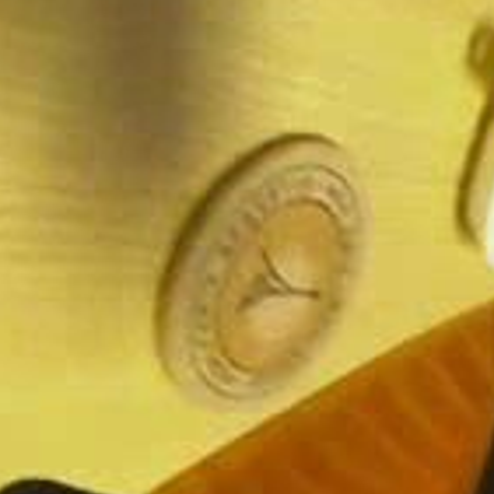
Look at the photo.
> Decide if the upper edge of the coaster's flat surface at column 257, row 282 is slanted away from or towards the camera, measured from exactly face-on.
towards the camera
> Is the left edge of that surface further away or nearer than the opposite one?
nearer
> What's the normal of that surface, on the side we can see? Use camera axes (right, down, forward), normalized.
x=0.76, y=0.30, z=-0.58
